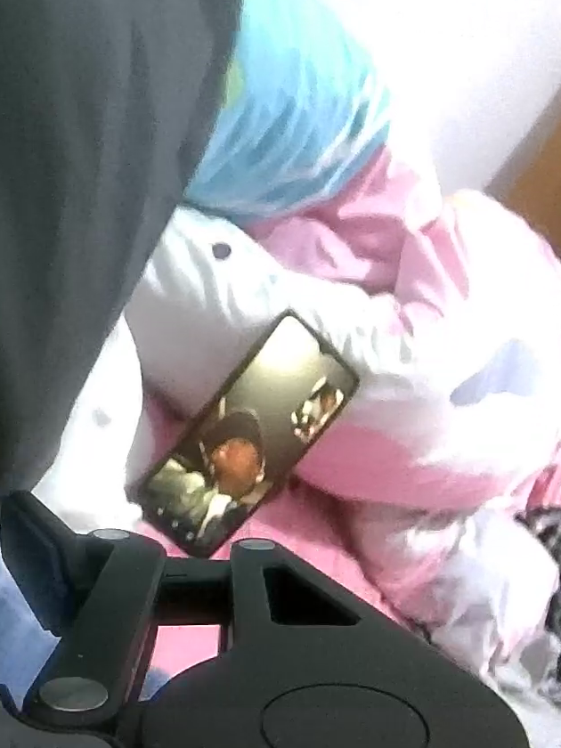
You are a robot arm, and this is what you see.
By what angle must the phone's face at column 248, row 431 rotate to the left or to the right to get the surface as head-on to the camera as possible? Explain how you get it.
Normal (right, down, forward): x=0.31, y=0.19, z=-0.93
Result: turn it 15 degrees to the left

